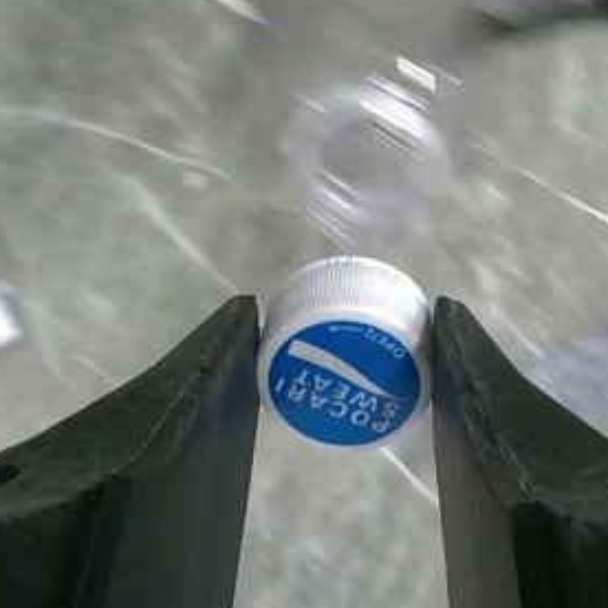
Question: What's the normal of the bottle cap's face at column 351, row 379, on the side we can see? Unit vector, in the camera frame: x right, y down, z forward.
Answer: (-0.07, 0.46, -0.88)

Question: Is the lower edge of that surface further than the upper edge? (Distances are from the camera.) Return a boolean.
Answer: true

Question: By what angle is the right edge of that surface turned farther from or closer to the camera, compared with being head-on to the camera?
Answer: 1 degree closer to the camera

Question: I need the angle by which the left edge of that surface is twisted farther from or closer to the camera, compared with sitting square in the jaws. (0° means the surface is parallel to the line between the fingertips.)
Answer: 1 degree closer to the camera

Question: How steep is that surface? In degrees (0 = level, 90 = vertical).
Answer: 21 degrees

